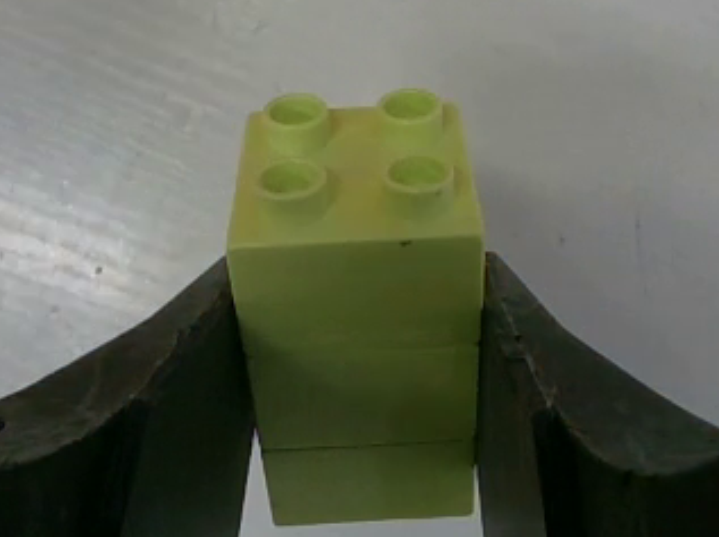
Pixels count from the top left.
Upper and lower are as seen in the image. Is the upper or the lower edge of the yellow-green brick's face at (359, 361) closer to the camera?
Upper
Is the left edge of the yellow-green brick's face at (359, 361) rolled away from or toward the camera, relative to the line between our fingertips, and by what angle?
3° toward
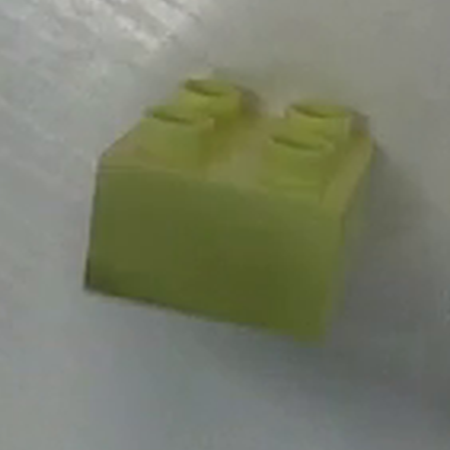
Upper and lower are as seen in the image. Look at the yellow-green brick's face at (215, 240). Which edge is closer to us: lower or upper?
Upper
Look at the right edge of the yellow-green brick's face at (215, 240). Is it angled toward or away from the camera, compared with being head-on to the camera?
Toward
